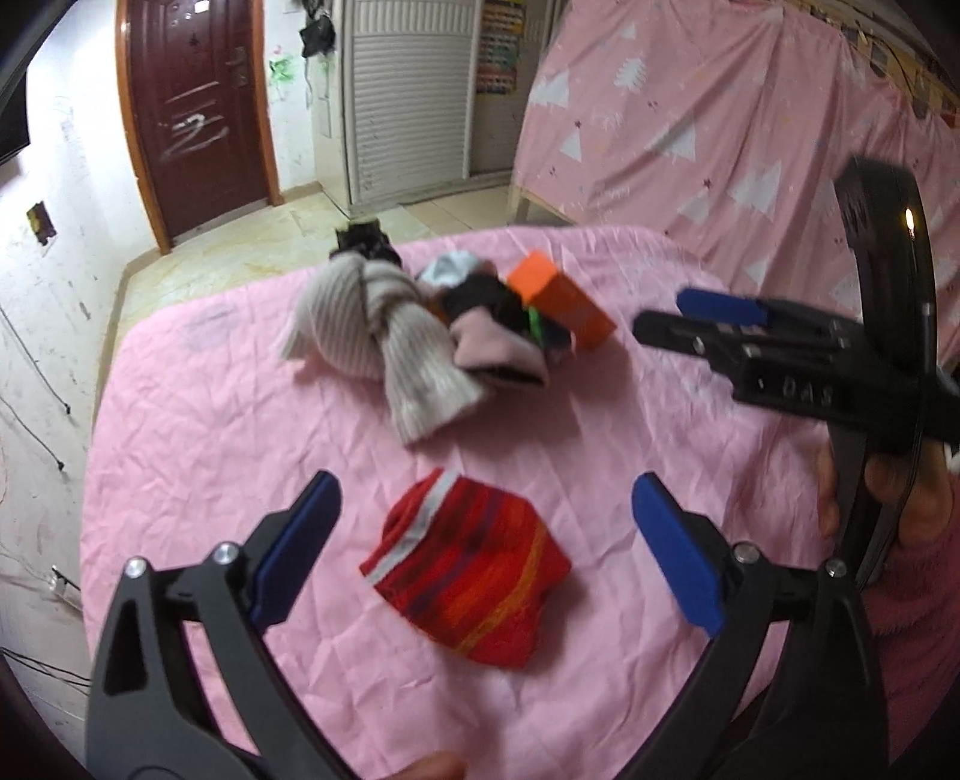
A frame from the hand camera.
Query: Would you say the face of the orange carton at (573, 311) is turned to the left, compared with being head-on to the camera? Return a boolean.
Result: false
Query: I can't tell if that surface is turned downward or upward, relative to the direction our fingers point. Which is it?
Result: down
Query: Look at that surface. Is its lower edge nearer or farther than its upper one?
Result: farther
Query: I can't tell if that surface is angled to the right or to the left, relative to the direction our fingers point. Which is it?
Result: right
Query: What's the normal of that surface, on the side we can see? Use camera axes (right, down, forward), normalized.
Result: [0.42, 0.75, -0.50]
